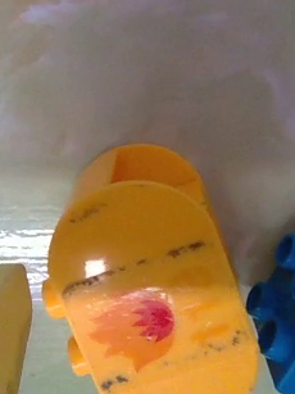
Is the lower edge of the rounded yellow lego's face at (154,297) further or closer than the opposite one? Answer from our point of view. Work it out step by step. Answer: Normal (right, down, forward): [-0.05, 0.36, -0.93]
Result: further
